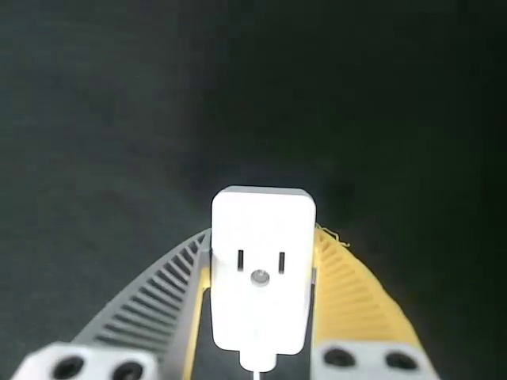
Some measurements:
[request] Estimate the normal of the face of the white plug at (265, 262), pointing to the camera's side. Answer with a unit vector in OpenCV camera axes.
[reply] [-0.05, 0.26, -0.97]
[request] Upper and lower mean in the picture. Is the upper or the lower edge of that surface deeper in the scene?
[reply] lower
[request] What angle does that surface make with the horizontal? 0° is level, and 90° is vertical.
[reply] 8 degrees
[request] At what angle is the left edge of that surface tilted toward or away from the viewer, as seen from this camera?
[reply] 1 degree away
